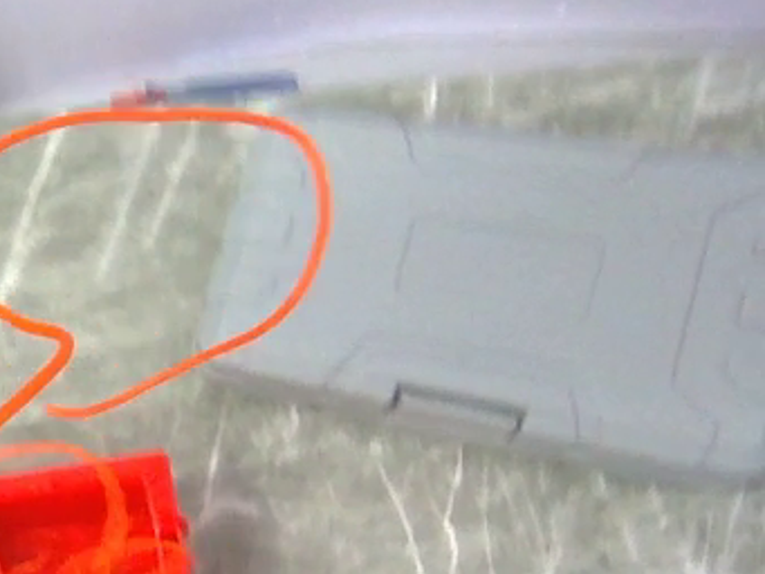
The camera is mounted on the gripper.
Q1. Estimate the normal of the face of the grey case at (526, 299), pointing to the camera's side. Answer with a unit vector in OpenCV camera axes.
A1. [0.17, -0.32, -0.93]

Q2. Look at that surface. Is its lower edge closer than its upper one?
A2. Yep

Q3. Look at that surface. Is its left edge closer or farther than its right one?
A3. Closer

